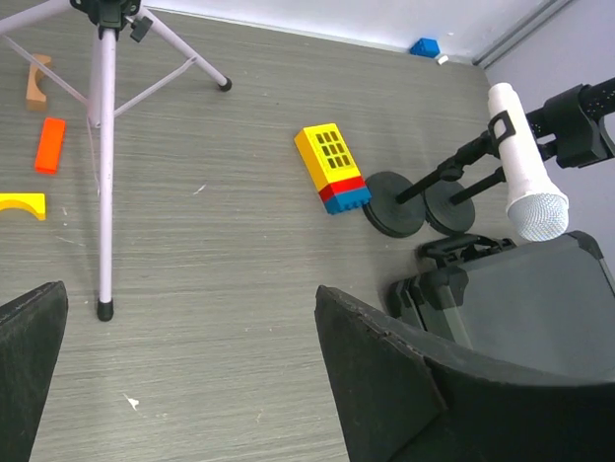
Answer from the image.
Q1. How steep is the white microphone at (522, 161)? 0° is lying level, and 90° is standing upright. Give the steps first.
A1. Ends: upper (497, 83); lower (547, 240)
Axis, lower to upper (right, down, forward): (0.08, -0.77, 0.63)
Up: (0.50, -0.36, -0.79)
Result: 11°

